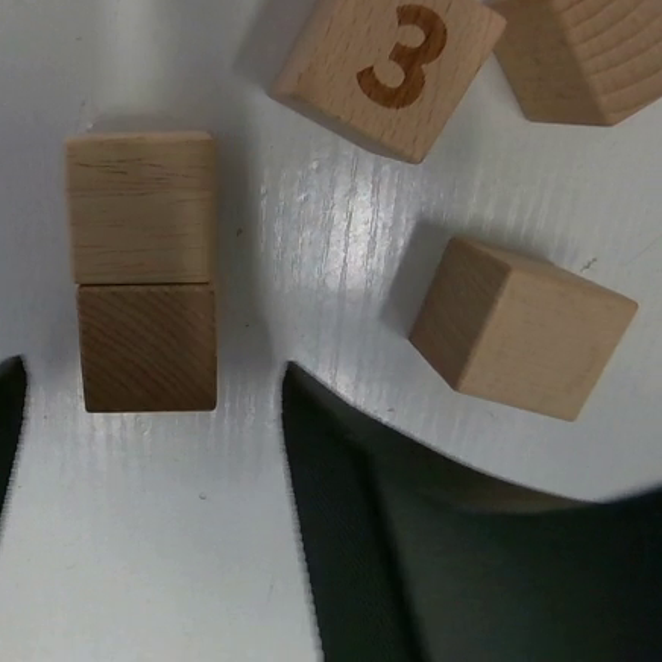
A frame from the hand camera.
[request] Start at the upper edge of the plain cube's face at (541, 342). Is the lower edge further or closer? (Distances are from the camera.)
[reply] Further.
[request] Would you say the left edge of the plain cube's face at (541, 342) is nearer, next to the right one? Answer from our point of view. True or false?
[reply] True.
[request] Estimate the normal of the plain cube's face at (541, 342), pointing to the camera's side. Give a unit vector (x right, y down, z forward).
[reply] [0.21, 0.37, -0.90]
